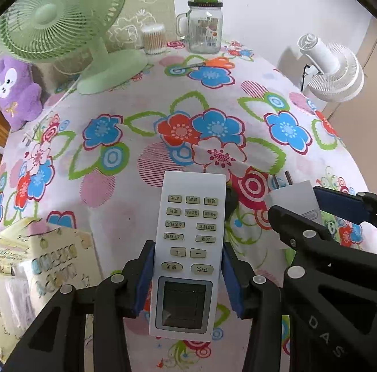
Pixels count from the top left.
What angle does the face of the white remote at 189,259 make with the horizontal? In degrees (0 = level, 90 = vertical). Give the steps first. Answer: Normal (right, down, forward): [-0.05, -0.33, -0.94]
Up: [-0.03, -0.38, -0.93]
Result: 3°
